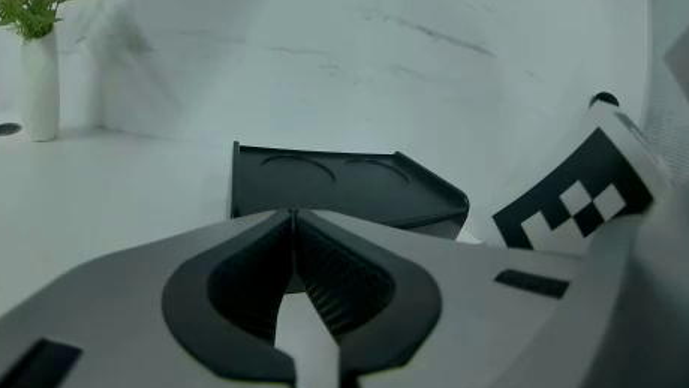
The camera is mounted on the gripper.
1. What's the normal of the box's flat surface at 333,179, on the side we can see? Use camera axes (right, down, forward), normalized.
x=0.27, y=-0.78, z=-0.57
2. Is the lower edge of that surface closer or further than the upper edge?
closer
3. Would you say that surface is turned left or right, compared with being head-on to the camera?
right
